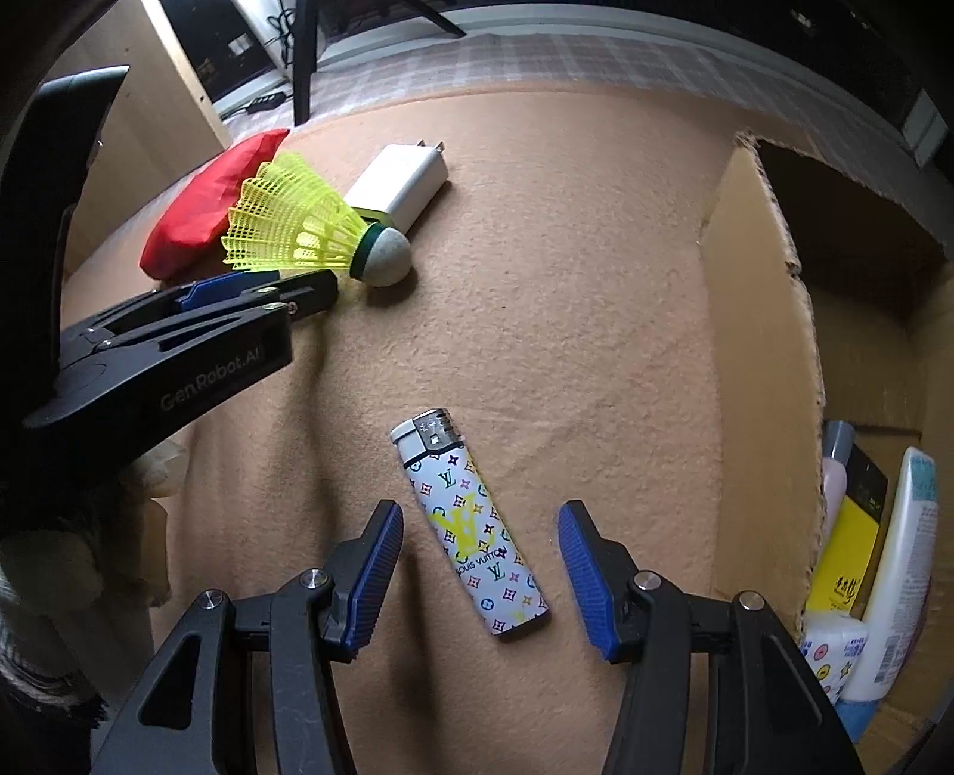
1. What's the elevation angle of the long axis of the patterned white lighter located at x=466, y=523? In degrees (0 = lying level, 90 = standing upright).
0 deg
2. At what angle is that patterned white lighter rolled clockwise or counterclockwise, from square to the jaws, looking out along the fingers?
30 deg counterclockwise
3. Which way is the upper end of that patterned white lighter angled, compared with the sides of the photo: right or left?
left
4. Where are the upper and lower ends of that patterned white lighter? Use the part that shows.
x=416, y=416 and x=519, y=627
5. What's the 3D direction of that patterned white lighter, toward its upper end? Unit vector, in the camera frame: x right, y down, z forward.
x=-0.43, y=-0.84, z=0.32
